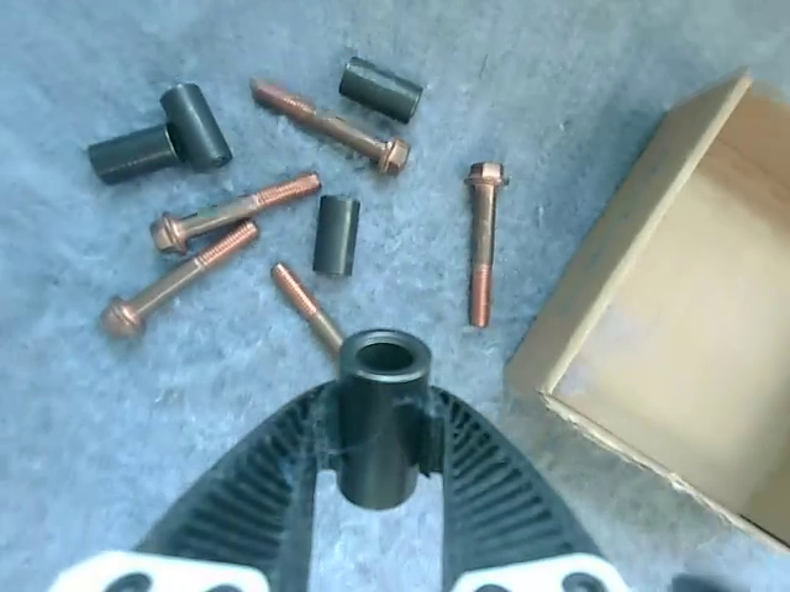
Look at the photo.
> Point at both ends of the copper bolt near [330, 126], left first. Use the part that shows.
[250, 84] and [404, 164]
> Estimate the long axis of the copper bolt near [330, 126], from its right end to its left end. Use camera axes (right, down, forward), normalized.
x=-0.89, y=-0.45, z=0.01
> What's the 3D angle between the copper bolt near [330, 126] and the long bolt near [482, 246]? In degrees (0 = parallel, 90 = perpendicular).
65°.
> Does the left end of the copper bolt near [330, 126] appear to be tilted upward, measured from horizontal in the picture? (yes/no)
Yes.
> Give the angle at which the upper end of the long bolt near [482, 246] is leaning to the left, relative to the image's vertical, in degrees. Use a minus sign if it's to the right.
-3
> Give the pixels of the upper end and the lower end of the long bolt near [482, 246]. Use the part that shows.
[487, 163] and [478, 327]
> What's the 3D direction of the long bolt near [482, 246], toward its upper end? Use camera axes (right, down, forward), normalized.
x=0.03, y=-0.99, z=-0.11
